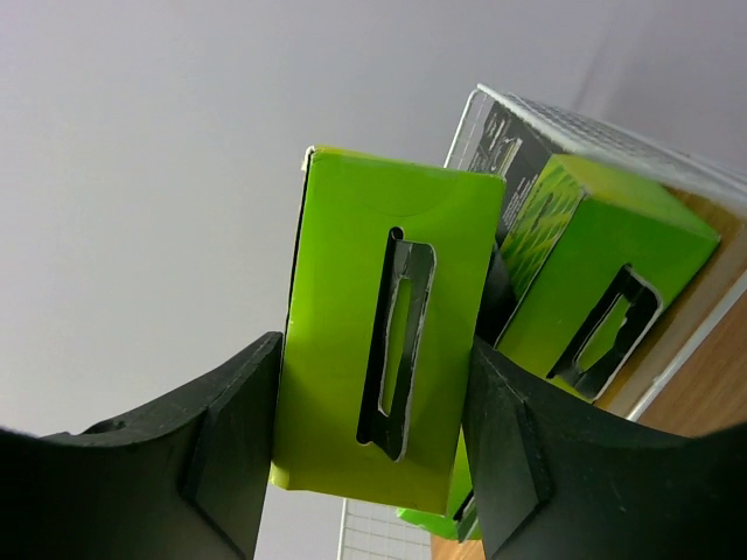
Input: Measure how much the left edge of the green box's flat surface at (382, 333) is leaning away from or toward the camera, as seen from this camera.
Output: 3 degrees toward the camera
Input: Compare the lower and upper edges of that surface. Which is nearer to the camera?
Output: the upper edge
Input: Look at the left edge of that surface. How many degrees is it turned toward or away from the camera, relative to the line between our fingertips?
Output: 1 degree toward the camera
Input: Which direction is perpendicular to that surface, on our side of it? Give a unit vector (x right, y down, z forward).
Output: x=0.03, y=0.11, z=-0.99
